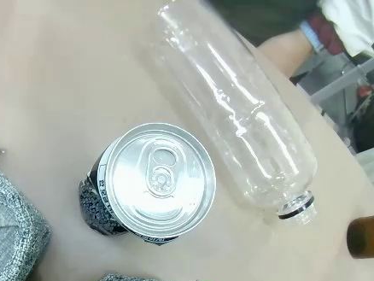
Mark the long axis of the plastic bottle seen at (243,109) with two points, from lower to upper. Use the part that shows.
(300,225) and (170,2)
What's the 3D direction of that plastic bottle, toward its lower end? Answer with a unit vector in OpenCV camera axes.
(0.50, 0.86, -0.04)
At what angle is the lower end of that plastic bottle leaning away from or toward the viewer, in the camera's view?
toward by 3°
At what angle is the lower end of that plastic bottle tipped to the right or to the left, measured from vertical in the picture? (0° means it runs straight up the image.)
right by 31°
